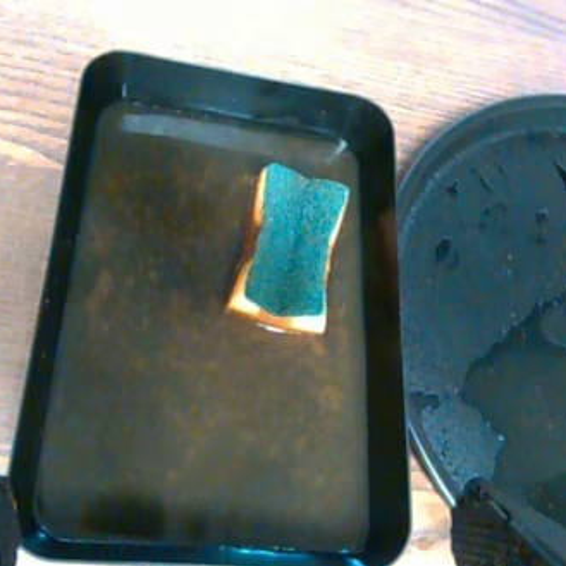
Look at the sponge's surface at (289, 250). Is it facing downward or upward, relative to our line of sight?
up
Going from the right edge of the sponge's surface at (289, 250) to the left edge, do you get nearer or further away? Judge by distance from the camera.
nearer
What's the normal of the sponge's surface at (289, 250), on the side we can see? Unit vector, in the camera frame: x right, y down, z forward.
(0.26, -0.30, -0.92)
